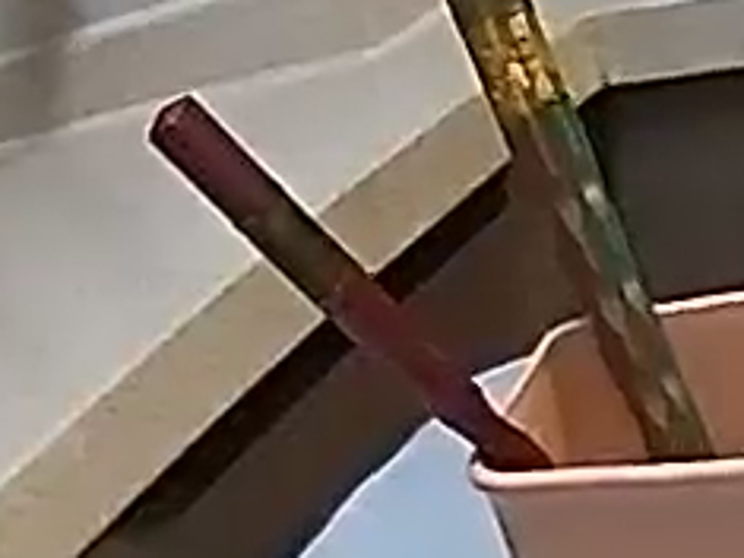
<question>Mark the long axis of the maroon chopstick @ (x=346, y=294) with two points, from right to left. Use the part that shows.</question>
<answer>(x=536, y=478) and (x=160, y=108)</answer>
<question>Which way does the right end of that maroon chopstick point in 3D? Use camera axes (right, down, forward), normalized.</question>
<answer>x=0.68, y=0.66, z=0.32</answer>
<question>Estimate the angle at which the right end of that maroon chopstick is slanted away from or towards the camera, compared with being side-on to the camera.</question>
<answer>19° away from the camera</answer>
